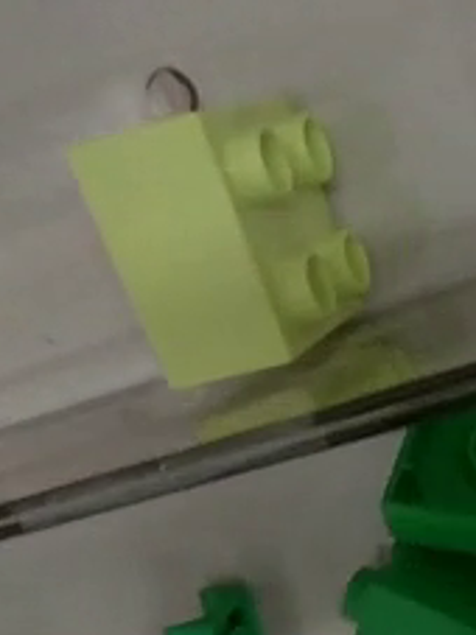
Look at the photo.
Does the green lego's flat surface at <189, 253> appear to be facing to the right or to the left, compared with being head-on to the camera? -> To the left
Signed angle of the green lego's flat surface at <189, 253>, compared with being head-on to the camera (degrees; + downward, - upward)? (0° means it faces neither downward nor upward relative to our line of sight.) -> 10
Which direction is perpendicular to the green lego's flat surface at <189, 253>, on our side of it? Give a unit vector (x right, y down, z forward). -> [-0.39, 0.20, -0.90]
